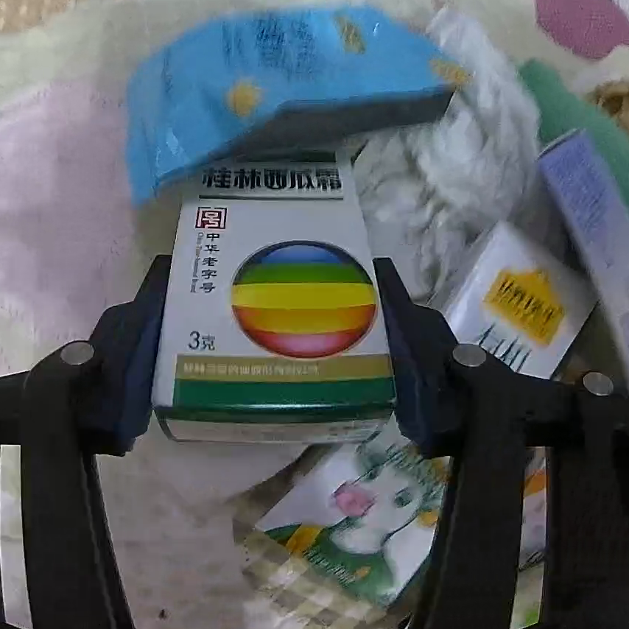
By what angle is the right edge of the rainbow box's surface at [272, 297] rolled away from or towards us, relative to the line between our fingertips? 0°.
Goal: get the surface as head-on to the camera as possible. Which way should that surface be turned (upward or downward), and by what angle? Turn it 32° downward.
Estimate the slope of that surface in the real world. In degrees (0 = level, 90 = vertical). 25°.
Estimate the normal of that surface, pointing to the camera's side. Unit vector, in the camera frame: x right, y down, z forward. (0.08, -0.50, -0.86)
